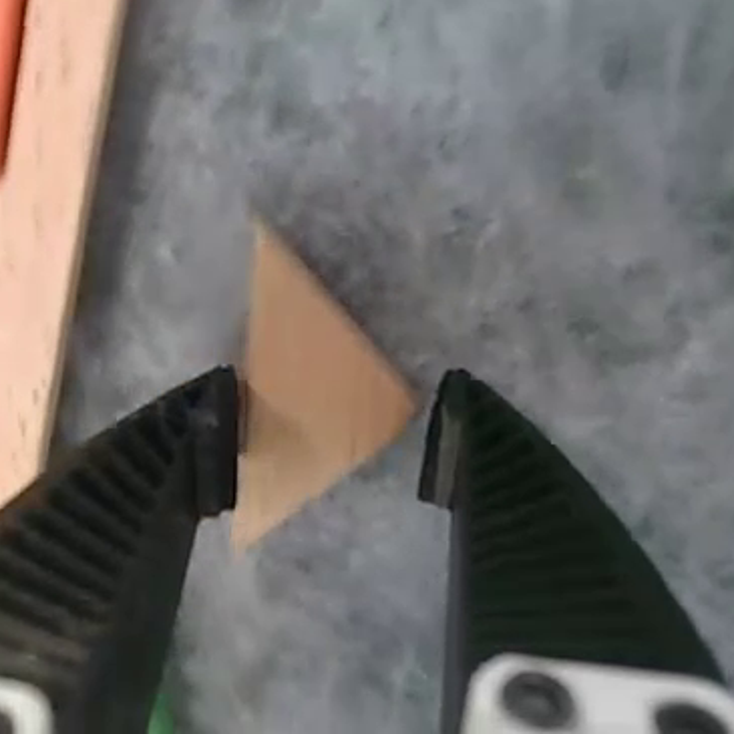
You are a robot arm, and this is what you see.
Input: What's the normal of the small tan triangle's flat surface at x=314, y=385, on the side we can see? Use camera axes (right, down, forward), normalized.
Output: [0.14, 0.28, -0.95]
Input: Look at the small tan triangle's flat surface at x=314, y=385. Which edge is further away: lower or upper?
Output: lower
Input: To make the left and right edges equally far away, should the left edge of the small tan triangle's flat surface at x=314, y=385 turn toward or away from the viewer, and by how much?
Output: turn it 5° away from the viewer
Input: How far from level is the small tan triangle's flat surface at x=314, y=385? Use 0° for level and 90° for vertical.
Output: 11°
